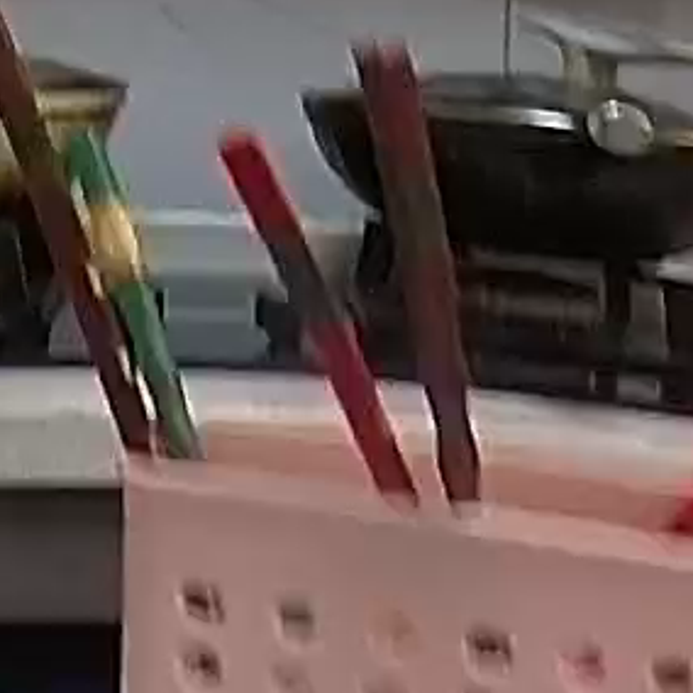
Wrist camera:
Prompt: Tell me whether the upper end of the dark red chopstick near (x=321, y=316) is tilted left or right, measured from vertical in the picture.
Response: Left.

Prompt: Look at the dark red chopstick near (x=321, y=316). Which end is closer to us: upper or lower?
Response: The upper end.

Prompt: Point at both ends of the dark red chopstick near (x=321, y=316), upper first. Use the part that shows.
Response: (x=231, y=130) and (x=404, y=506)

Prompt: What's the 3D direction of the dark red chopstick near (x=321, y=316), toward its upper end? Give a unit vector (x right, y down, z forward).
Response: x=-0.36, y=-0.89, z=-0.29

